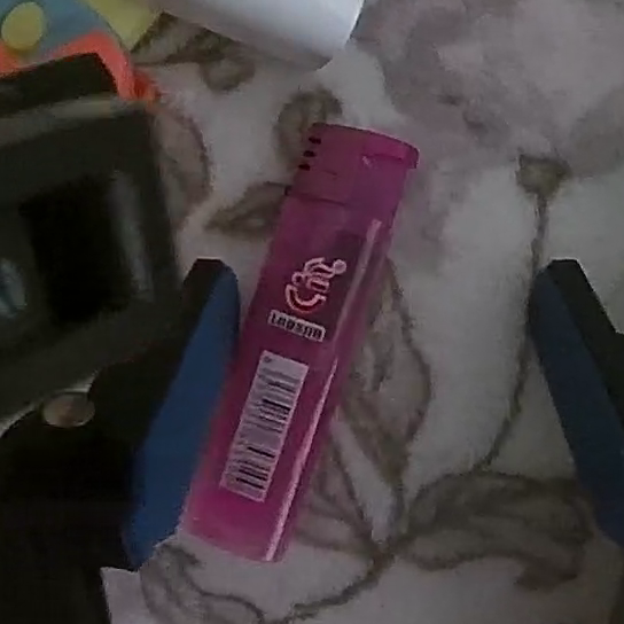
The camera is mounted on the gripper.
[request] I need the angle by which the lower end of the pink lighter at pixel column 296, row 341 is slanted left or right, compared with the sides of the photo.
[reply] 18° left.
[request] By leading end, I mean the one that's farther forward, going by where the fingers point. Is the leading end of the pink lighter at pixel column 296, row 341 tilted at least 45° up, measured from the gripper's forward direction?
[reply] Yep.
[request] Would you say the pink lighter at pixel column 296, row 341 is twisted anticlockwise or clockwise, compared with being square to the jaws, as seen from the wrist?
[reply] Clockwise.
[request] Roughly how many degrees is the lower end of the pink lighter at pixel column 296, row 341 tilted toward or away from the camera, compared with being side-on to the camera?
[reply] 5° away.
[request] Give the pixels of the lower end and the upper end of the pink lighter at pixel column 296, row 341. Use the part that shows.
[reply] column 229, row 552 and column 365, row 128
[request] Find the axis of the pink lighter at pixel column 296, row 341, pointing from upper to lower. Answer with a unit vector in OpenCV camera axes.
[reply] [-0.30, 0.95, 0.04]
